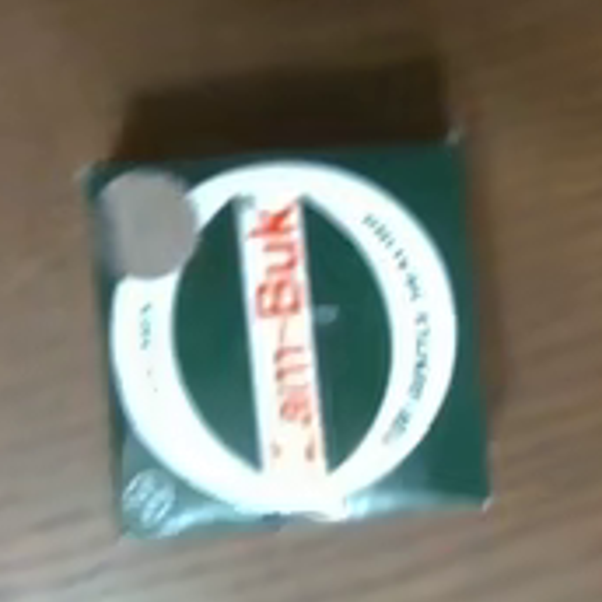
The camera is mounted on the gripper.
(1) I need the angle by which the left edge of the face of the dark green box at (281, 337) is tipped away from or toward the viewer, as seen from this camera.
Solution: 2° away.
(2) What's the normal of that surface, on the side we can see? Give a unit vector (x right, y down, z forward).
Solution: x=-0.02, y=-0.02, z=-1.00
